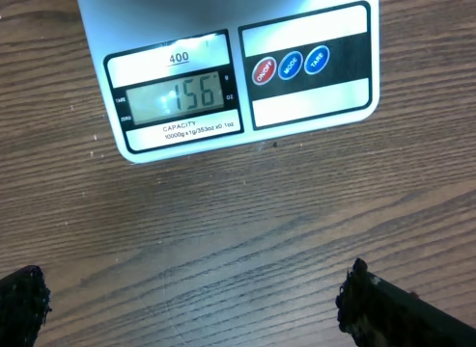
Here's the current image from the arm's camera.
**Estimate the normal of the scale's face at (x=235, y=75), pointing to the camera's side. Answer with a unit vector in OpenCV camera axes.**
x=0.11, y=0.31, z=-0.94

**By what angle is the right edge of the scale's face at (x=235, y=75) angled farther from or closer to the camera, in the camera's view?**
6 deg farther from the camera

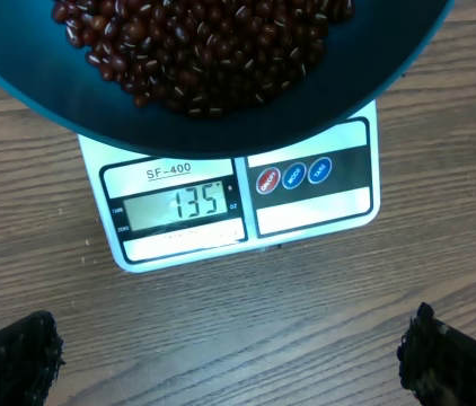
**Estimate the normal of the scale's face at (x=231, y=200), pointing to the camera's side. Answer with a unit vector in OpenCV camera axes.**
x=0.12, y=0.29, z=-0.95

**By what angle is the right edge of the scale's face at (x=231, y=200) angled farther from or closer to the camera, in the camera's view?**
6 deg farther from the camera

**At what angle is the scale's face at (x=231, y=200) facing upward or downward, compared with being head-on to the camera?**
17 deg downward

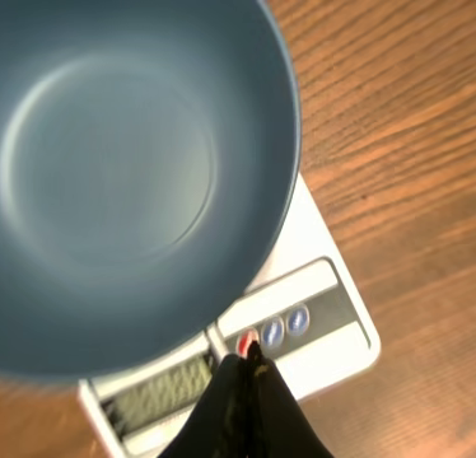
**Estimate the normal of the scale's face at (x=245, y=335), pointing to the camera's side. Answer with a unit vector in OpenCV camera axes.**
x=-0.04, y=0.04, z=-1.00

